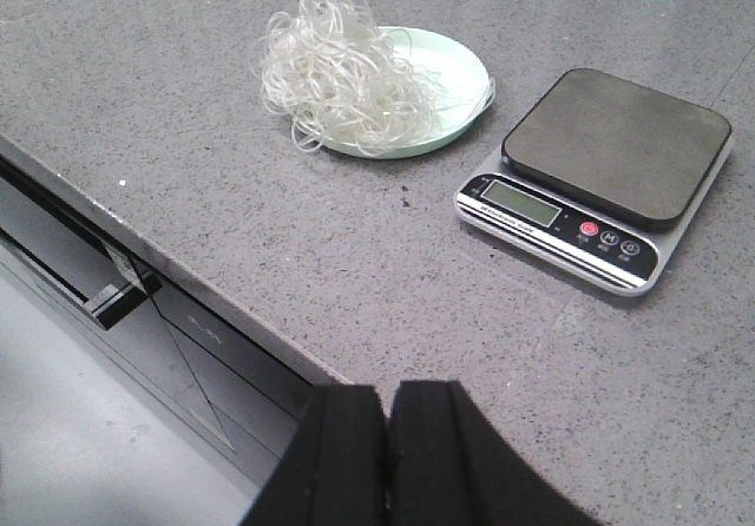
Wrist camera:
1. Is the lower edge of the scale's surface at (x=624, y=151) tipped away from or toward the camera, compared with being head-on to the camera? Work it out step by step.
Normal (right, down, forward): (-0.02, -0.63, -0.78)
Result: toward the camera
